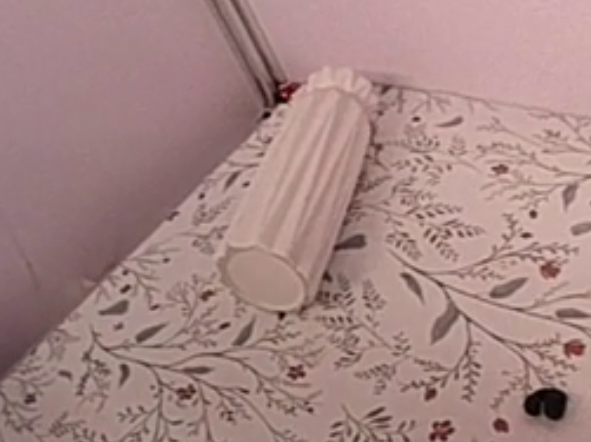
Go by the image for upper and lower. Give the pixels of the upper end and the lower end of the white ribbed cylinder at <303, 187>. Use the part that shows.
<351, 71> and <252, 303>
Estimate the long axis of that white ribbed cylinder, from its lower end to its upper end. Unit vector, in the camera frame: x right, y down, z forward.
[0.30, -0.70, 0.65]
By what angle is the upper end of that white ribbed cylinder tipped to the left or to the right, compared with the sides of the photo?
to the right by 23 degrees
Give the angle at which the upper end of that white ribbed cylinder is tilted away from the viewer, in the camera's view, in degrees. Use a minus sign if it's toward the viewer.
44
